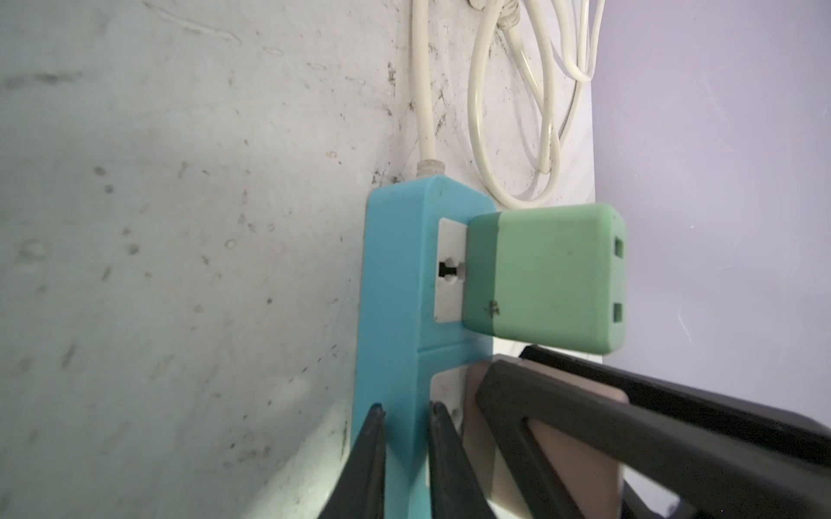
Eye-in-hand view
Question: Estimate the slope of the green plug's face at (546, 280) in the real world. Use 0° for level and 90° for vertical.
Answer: 83°

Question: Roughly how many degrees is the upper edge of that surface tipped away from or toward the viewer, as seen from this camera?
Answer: Away by 2°

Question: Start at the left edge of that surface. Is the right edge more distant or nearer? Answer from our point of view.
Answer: Nearer

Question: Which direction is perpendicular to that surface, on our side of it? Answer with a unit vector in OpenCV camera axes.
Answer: (-0.60, -0.09, -0.79)

